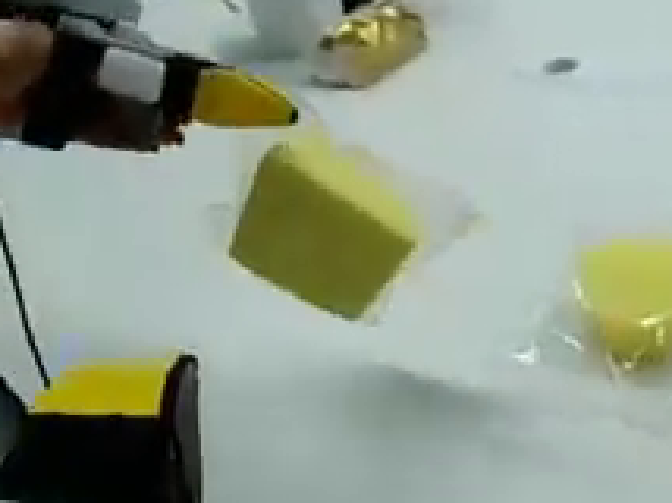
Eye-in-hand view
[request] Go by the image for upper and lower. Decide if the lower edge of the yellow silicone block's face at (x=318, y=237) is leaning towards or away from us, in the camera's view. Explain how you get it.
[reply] Normal (right, down, forward): [-0.28, 0.52, -0.81]
Result: Away
